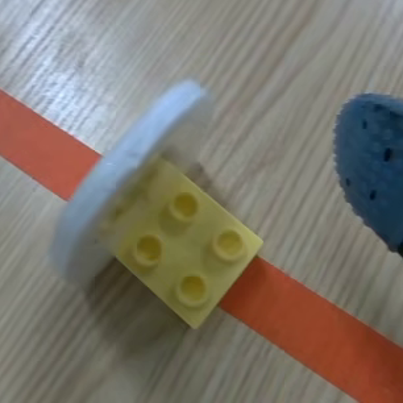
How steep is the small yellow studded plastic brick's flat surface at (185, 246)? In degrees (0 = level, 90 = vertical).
4°.
